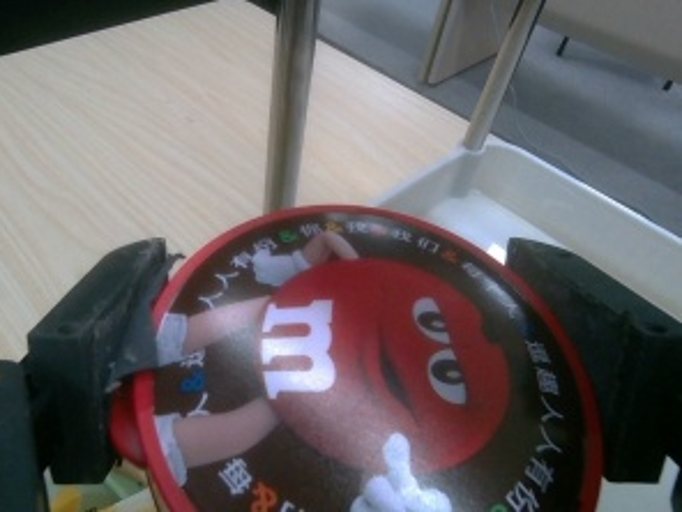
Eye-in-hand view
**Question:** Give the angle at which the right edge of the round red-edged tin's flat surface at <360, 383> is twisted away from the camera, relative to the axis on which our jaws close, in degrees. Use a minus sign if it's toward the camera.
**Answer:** 4

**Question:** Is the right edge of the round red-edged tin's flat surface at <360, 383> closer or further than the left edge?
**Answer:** Further

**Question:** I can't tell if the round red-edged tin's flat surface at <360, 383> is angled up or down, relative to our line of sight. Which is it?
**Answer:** Up

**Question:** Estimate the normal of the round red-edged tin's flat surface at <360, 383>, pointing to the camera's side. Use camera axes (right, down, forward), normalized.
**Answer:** (0.16, -0.60, -0.79)

